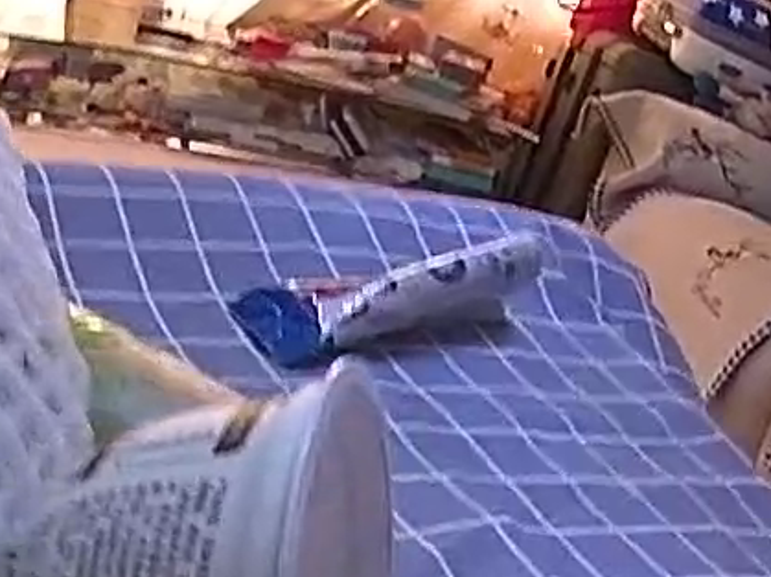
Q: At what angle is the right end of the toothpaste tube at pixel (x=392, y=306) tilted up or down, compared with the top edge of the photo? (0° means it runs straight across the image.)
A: Up by 15 deg.
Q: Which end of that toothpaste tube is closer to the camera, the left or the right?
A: The left end.
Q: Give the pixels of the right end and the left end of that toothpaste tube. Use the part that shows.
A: (x=545, y=268) and (x=240, y=349)
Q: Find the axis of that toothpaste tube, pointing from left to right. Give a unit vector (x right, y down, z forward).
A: [0.76, -0.20, 0.62]
